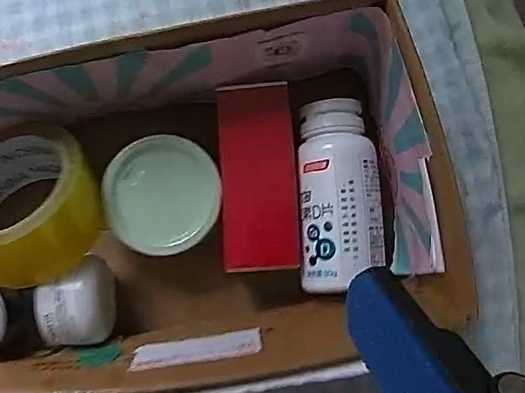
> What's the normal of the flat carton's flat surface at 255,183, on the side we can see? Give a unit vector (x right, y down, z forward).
x=0.02, y=-0.08, z=-1.00
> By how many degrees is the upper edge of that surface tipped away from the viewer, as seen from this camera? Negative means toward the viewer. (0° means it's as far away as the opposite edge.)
6
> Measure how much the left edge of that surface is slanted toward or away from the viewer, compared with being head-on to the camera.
toward the viewer by 1°
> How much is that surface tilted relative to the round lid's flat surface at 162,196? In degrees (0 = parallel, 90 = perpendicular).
1°
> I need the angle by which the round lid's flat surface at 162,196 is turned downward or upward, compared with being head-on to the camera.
upward by 6°
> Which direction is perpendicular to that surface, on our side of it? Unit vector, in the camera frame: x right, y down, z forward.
x=0.02, y=-0.10, z=-0.99
